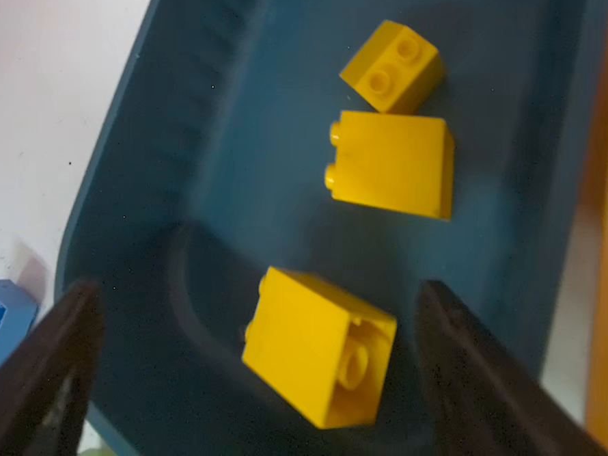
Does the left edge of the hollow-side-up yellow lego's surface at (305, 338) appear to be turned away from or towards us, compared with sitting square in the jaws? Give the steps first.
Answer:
Normal (right, down, forward): (-0.48, -0.12, -0.87)
Line between the fingertips: (0.99, -0.03, 0.12)
Result: away from us
